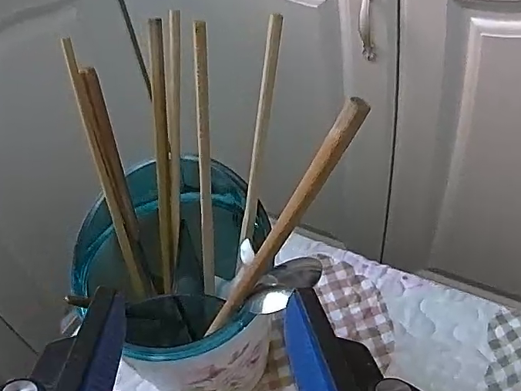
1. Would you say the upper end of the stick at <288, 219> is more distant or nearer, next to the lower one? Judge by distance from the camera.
nearer
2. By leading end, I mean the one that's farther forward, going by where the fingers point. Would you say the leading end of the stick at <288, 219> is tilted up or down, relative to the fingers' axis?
down
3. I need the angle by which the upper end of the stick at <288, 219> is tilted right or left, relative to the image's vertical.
right by 33 degrees
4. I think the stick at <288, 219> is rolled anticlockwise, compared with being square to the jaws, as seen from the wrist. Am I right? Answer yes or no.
no
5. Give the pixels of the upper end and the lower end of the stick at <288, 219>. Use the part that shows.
<362, 100> and <209, 336>
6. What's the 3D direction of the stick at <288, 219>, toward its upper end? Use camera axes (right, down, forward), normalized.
x=0.39, y=-0.69, z=-0.60
